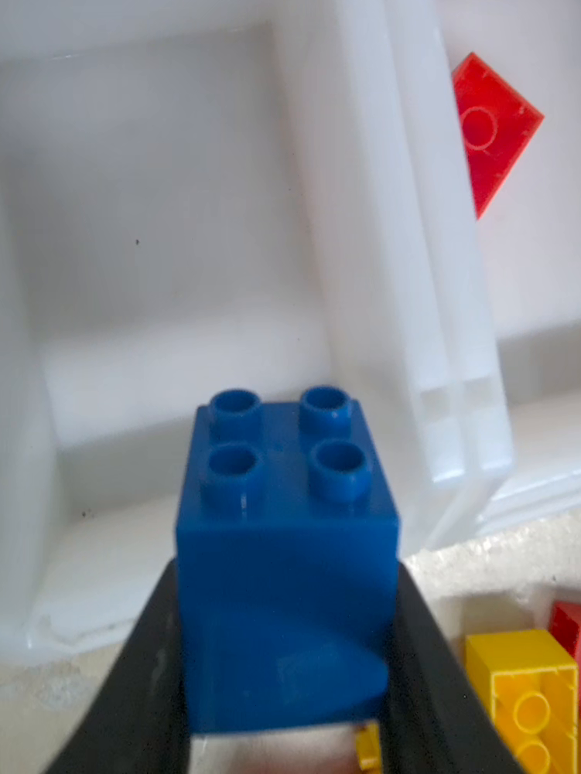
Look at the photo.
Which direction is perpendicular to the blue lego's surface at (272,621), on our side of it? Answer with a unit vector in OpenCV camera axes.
[-0.01, 0.38, -0.93]
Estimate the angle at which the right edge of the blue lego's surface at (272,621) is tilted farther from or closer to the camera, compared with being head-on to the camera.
3 degrees closer to the camera.
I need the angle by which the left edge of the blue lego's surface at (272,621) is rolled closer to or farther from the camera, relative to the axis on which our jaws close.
1 degree farther from the camera.
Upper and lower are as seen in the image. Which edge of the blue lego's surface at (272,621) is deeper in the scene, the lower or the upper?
The lower edge.
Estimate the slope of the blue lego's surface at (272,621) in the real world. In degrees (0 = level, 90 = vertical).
13 degrees.
